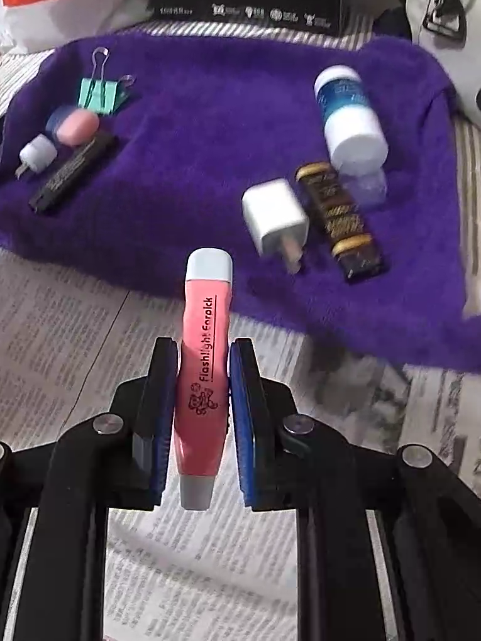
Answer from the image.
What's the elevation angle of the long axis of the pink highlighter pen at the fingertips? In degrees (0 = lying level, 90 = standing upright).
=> 7°
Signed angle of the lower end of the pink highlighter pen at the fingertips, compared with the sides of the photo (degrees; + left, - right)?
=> 4
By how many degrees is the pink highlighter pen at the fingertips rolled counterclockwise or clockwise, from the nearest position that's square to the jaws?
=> clockwise by 4°
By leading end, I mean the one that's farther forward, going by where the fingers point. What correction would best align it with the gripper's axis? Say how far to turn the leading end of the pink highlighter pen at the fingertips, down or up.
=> turn it down by 50°
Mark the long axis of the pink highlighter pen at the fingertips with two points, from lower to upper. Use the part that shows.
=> <194, 510> and <211, 248>
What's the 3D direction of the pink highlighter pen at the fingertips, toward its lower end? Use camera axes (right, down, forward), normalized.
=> (-0.03, 0.97, -0.26)
